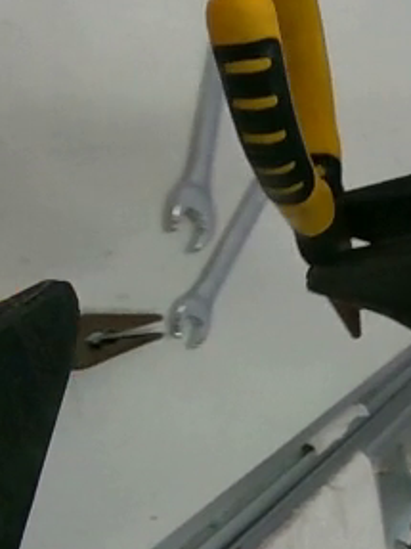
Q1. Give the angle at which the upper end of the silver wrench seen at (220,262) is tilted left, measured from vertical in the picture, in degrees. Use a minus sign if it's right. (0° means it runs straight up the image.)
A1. -29

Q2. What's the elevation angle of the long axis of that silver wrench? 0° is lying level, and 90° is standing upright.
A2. 0 degrees

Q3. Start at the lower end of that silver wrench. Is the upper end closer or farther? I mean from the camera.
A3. farther

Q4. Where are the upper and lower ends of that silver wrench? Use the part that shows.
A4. (263,185) and (176,341)

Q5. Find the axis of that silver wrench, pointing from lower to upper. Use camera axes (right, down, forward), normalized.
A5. (0.41, -0.74, 0.54)

